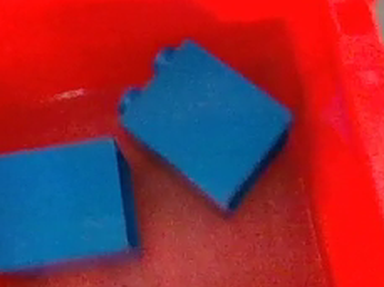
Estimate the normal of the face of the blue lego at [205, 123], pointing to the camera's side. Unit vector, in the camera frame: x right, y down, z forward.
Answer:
[-0.05, -0.23, -0.97]
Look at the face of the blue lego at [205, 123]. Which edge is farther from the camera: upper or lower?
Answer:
Upper.
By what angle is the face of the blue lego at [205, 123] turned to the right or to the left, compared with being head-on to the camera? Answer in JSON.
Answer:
{"direction": "left", "degrees": 2}
